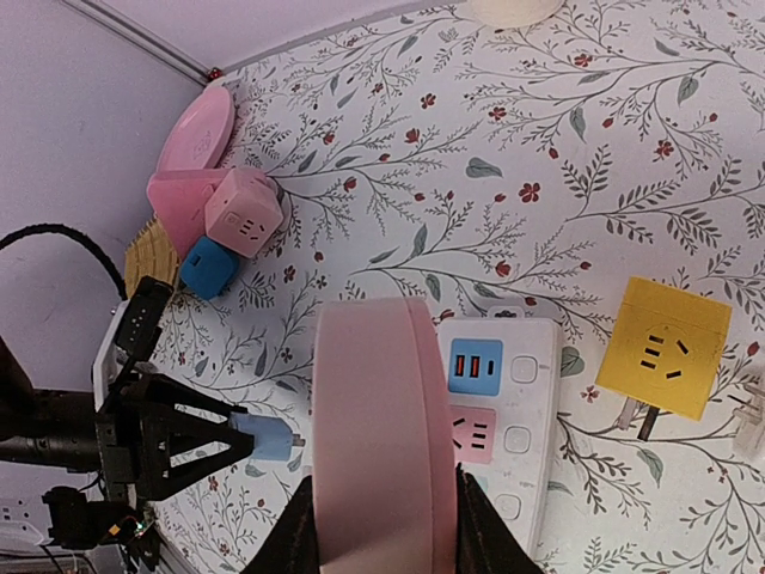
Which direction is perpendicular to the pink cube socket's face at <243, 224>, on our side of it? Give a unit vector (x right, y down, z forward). [0.40, 0.60, -0.69]
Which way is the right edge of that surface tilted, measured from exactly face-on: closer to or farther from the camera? Farther from the camera
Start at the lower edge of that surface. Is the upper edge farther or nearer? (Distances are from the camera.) Nearer
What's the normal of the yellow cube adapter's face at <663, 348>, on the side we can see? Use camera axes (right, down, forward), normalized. [-0.55, -0.23, -0.80]
